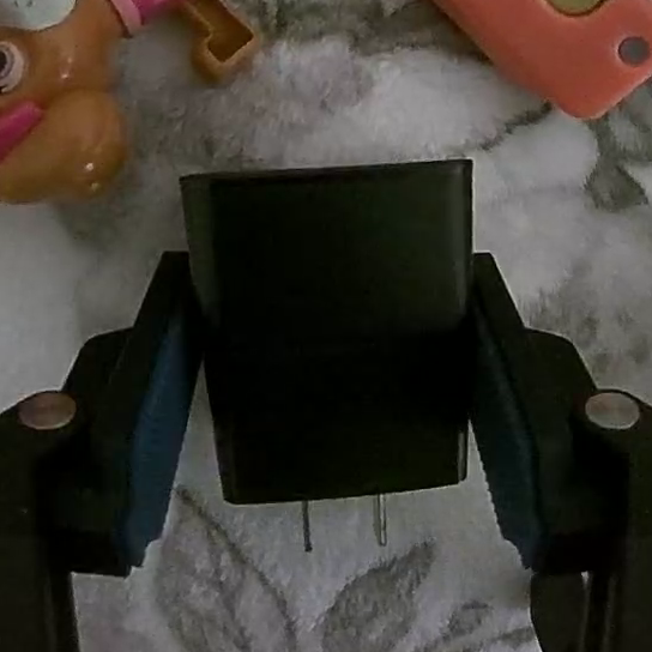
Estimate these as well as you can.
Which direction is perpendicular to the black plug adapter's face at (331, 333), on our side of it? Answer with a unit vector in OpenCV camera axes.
(0.04, 0.29, -0.96)
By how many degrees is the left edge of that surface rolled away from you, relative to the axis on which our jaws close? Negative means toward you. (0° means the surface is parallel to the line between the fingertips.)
-1
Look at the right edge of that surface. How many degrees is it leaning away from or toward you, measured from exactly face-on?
away from me by 3 degrees
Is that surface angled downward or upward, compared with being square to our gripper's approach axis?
upward
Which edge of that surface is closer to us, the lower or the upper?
the upper edge
